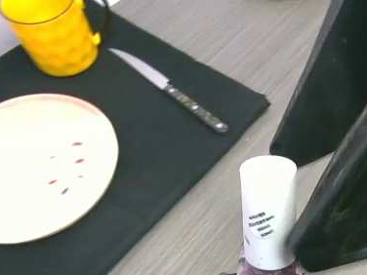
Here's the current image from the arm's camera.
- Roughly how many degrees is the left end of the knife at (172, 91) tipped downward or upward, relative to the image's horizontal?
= Up by 38 deg.
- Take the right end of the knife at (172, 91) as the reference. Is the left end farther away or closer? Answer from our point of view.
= Farther away.
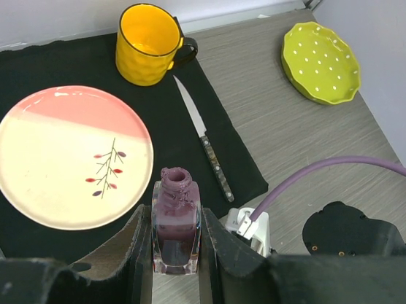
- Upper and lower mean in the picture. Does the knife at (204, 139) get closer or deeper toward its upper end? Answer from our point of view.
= Deeper.
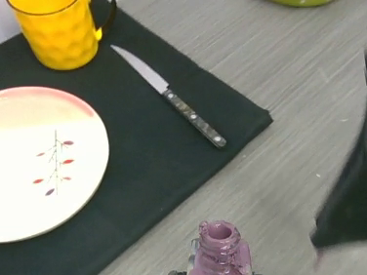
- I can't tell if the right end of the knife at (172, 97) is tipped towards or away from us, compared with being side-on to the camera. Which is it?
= Towards.
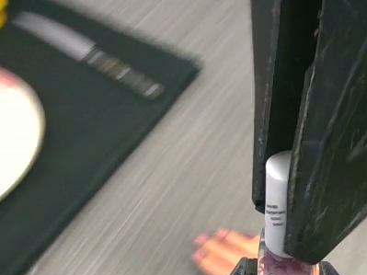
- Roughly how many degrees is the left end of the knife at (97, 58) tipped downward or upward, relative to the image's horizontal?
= Up by 31 deg.
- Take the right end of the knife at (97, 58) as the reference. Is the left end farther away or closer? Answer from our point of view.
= Farther away.
